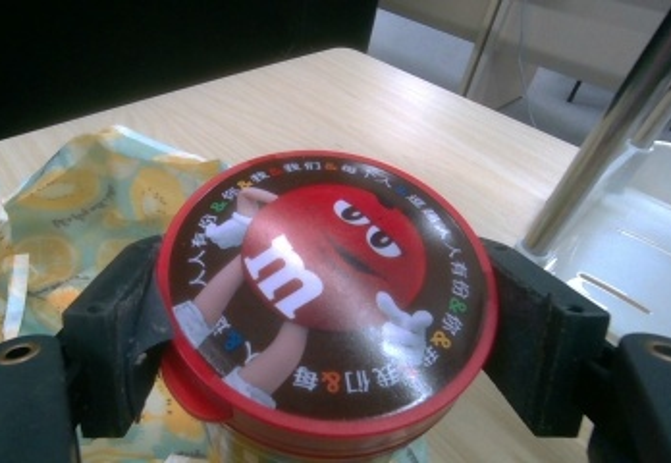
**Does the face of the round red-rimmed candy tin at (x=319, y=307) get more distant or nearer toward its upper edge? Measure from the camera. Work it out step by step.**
Normal (right, down, forward): (0.13, -0.62, -0.77)
Result: more distant

